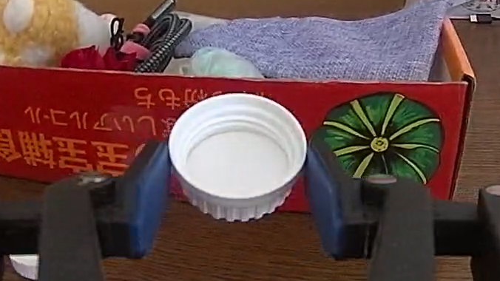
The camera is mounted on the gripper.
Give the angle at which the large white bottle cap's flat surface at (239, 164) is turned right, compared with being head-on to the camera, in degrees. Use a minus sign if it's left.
-2
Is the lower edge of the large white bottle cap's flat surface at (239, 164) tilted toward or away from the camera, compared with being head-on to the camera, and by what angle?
Toward the camera by 36 degrees
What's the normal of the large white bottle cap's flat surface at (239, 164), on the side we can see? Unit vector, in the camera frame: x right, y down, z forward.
(-0.01, -0.62, -0.78)
